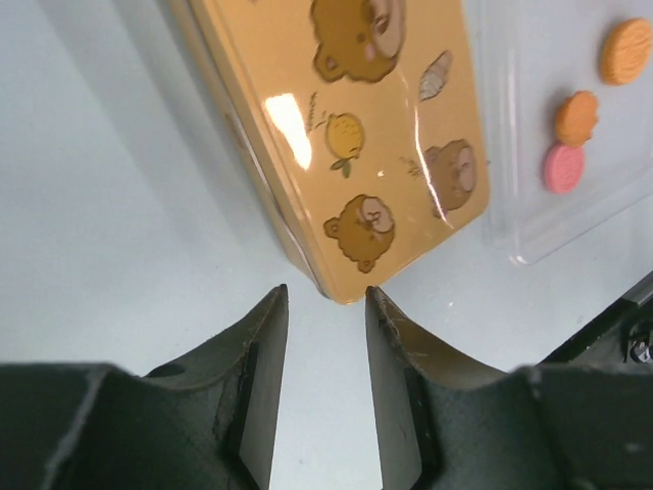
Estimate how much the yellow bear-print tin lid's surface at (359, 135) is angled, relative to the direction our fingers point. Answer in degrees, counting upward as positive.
34
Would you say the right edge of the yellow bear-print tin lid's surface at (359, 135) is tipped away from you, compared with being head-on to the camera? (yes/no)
Yes.
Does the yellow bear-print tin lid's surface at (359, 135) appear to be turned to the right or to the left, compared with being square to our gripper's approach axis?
Right.
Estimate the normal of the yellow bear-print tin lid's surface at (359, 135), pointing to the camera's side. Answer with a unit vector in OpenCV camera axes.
x=0.43, y=0.25, z=-0.87
